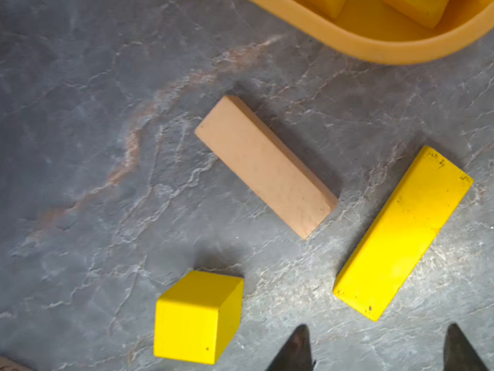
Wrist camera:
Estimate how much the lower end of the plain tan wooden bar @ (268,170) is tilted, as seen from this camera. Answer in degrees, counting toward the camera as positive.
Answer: 8
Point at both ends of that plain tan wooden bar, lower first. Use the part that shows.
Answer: (321,222) and (209,110)
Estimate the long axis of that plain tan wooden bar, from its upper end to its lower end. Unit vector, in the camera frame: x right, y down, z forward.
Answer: (0.70, 0.70, -0.14)
